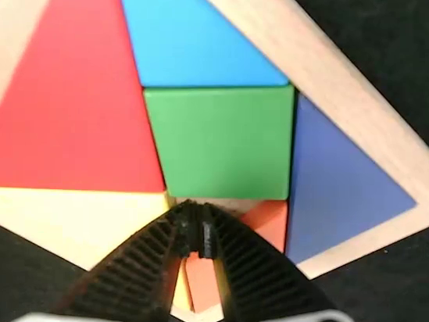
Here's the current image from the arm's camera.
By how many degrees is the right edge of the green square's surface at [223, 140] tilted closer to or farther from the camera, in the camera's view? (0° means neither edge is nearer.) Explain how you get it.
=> Normal (right, down, forward): [-0.11, 0.63, -0.77]
Result: Closer by 6 deg
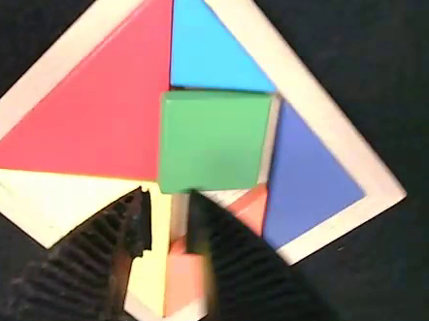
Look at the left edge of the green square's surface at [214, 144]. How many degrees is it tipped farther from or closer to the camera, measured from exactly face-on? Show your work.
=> Normal (right, down, forward): [0.10, 0.48, -0.87]
Result: Closer by 7 deg
